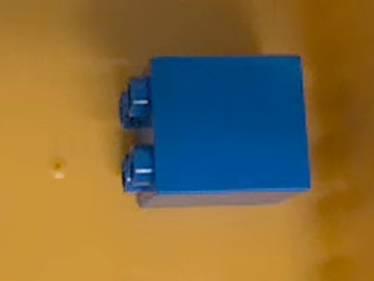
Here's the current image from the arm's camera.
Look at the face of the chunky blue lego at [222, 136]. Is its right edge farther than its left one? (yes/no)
yes
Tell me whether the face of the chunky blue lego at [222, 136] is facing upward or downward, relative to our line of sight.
up
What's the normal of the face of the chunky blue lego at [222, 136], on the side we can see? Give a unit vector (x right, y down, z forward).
x=0.15, y=-0.14, z=-0.98
